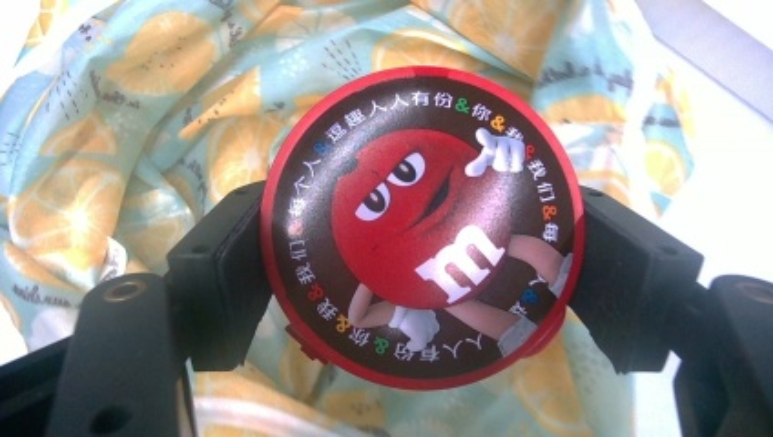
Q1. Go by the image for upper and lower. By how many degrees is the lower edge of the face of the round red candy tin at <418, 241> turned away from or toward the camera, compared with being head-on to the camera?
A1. Away from the camera by 5 degrees.

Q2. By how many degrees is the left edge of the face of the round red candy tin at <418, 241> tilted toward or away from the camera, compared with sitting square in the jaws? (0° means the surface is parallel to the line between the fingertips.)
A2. Away from the camera by 1 degree.

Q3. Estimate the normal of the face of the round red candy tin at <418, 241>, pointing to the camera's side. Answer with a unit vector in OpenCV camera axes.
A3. [-0.02, 0.04, -1.00]

